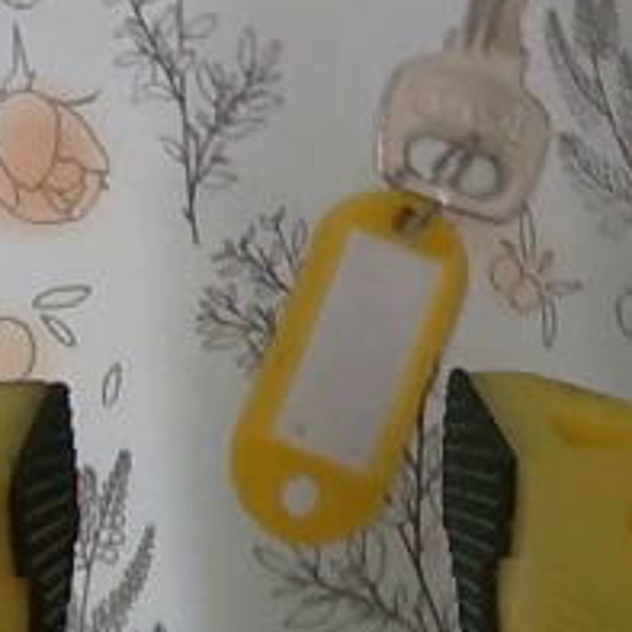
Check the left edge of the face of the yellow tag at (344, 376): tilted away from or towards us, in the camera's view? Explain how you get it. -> Normal (right, down, forward): x=0.18, y=0.07, z=-0.98
Result: Towards.
